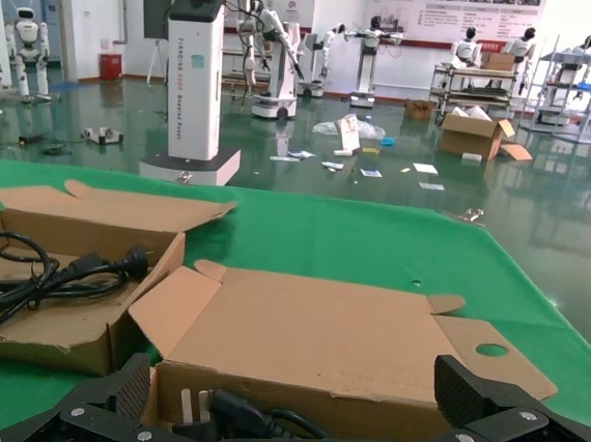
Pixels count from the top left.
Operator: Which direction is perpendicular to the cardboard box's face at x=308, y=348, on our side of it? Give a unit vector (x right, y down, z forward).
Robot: (0.10, -0.98, -0.19)
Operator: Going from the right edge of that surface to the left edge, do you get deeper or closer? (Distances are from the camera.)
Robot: Closer
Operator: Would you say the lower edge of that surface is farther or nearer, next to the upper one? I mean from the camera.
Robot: Nearer
